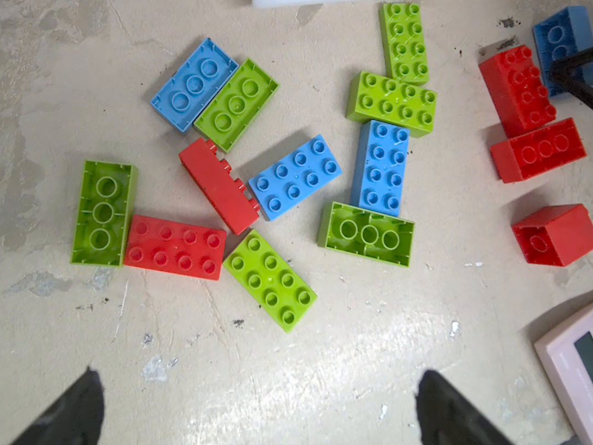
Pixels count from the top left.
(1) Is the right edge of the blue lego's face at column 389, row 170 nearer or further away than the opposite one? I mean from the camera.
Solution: Further away
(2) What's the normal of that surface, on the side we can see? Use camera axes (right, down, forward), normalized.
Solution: [0.22, -0.02, -0.97]
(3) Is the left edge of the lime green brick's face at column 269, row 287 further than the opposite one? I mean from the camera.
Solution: No
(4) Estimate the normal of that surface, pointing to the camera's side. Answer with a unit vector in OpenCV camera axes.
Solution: [0.23, -0.03, -0.97]
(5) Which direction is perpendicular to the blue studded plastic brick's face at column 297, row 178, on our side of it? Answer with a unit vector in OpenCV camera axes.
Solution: [0.22, -0.05, -0.97]
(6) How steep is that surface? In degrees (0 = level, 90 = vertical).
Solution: 2 deg
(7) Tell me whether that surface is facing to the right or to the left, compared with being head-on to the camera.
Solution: Right
